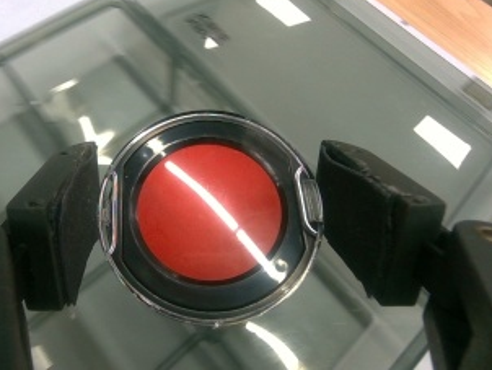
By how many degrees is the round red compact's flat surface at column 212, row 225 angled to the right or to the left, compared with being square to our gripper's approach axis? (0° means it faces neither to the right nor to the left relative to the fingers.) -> 1° to the left
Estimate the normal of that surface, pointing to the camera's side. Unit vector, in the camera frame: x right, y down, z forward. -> [0.17, -0.23, -0.96]
